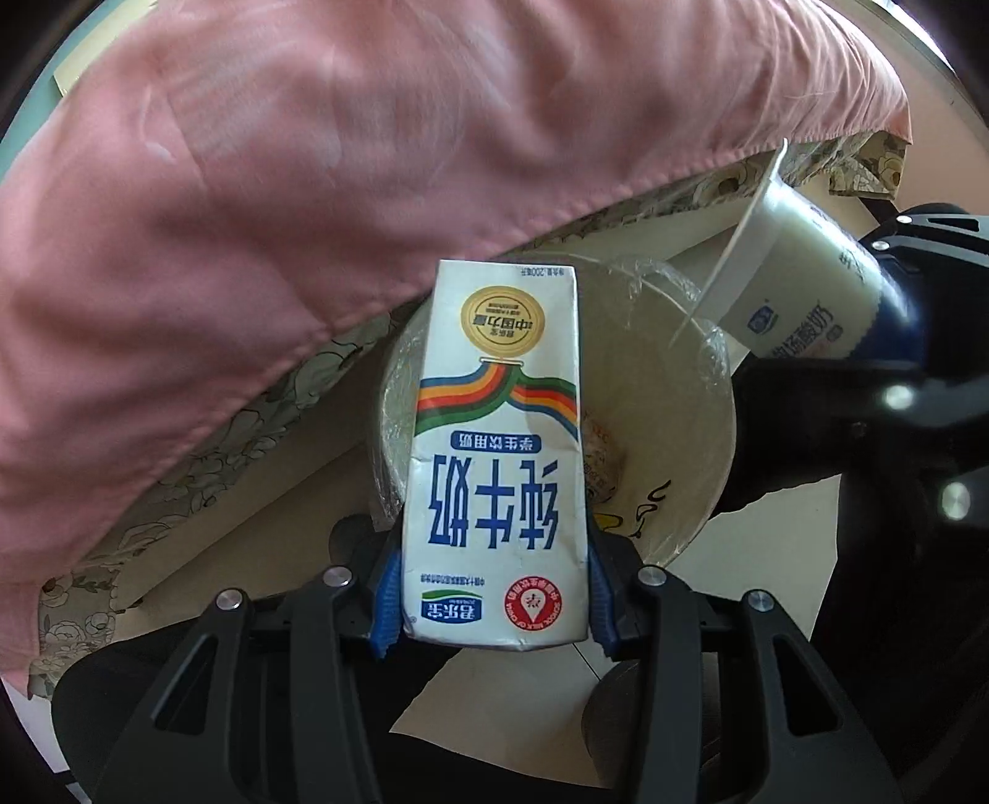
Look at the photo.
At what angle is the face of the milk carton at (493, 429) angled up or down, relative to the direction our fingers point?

35° up

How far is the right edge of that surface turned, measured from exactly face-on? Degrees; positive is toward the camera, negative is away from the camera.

-1

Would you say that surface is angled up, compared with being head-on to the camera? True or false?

true

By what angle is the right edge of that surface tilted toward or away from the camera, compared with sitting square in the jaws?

0°

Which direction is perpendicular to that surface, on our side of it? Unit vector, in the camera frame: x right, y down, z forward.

(0.01, -0.36, -0.93)

